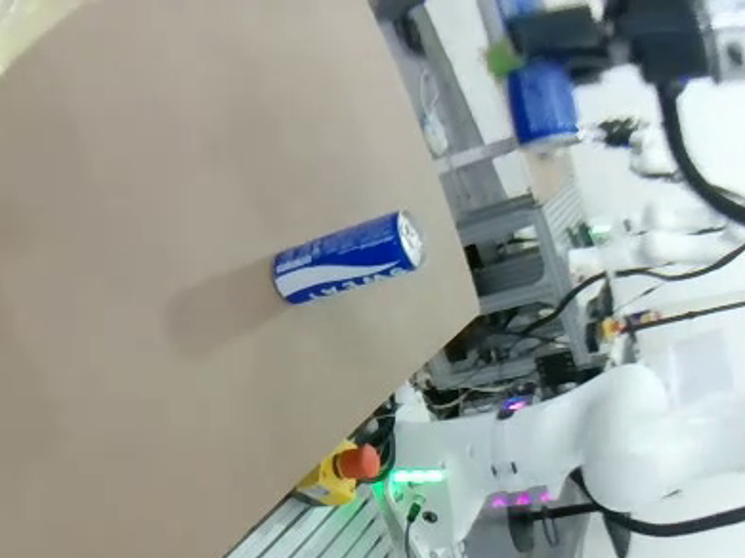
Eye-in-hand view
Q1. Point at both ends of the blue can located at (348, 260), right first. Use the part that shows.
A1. (422, 238) and (274, 283)

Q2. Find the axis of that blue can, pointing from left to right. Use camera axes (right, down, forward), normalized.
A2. x=0.87, y=-0.25, z=-0.43

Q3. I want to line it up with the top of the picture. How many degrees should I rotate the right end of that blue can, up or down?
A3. Turn it down by 17 degrees.

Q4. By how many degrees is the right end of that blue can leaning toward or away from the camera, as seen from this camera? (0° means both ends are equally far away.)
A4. Toward by 28 degrees.

